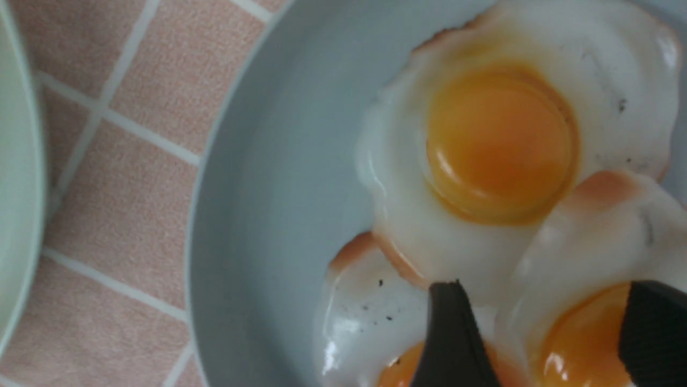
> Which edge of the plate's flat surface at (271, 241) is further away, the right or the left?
Right.
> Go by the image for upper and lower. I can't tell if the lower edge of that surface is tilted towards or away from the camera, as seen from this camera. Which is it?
Away.
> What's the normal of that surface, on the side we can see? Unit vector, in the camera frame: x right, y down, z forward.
x=0.27, y=0.22, z=-0.94
